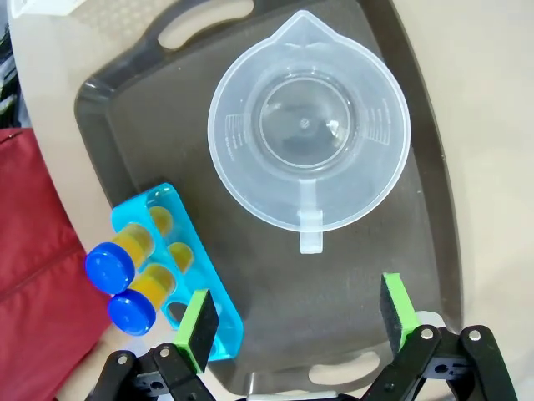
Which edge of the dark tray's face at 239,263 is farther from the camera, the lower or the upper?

lower

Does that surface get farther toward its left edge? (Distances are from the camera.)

yes

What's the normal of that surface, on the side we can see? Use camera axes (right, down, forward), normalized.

x=-0.11, y=0.30, z=-0.95

